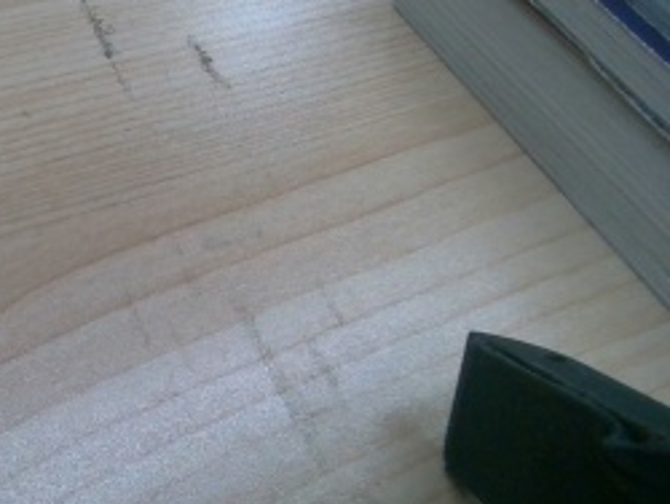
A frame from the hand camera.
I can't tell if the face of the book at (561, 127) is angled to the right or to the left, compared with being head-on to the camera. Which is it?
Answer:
left
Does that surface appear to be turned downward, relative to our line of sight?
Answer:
yes
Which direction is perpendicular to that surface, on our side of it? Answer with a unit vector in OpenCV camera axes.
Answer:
[-0.81, 0.29, -0.52]
